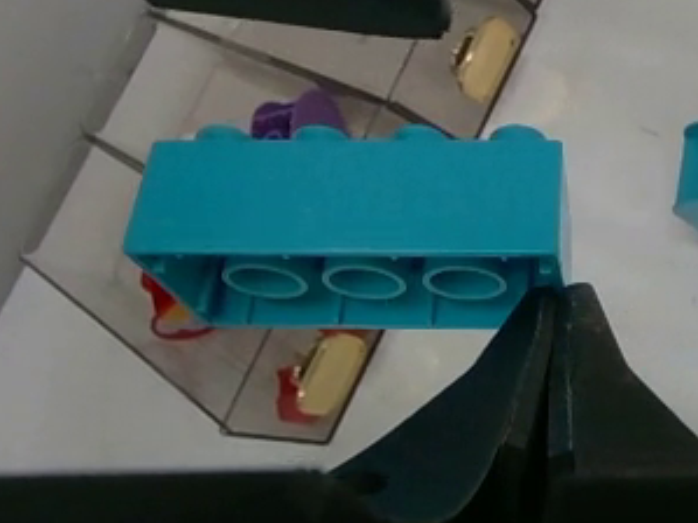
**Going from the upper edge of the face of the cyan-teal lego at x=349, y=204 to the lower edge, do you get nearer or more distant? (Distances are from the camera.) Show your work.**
Normal (right, down, forward): x=-0.26, y=-0.38, z=-0.89
Result: nearer

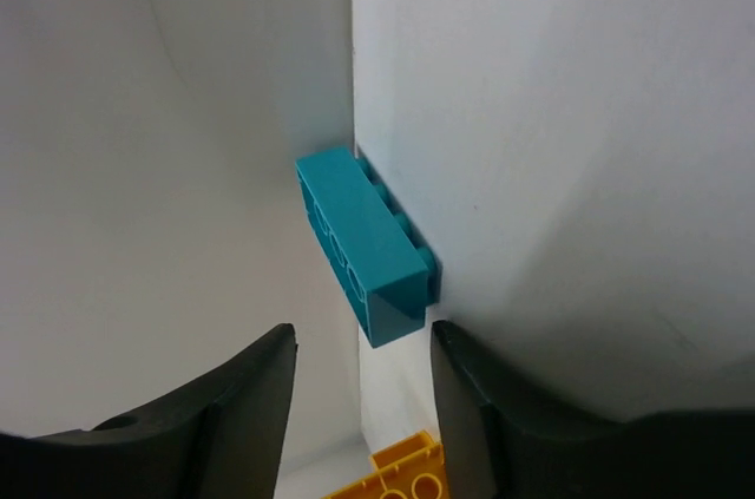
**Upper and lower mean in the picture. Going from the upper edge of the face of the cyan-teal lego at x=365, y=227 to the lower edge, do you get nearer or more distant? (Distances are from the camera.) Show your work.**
Normal (right, down, forward): x=-0.04, y=-0.65, z=-0.76
Result: nearer

